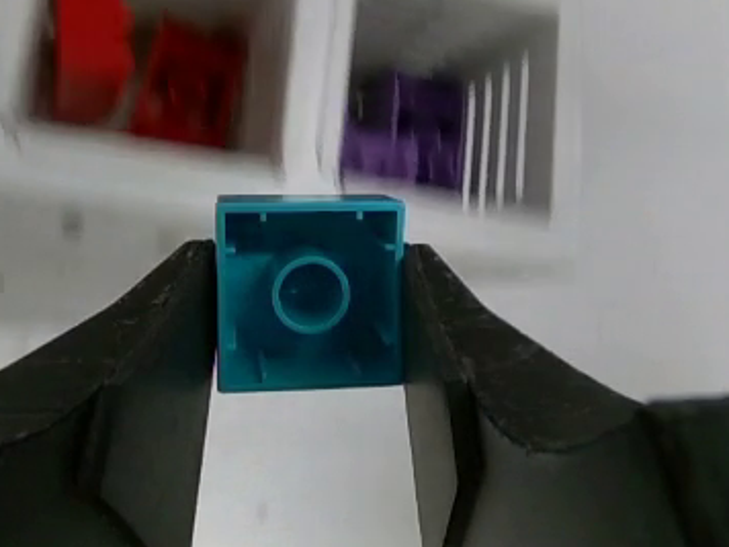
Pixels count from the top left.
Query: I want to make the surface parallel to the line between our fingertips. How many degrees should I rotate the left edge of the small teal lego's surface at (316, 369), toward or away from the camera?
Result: turn it away from the camera by 7 degrees
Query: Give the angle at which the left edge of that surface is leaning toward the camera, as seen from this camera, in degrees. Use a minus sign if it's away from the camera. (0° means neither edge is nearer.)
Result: 6
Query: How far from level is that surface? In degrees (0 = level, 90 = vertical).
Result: 15 degrees
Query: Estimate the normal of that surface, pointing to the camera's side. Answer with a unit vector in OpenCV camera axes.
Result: x=0.16, y=0.06, z=-0.99
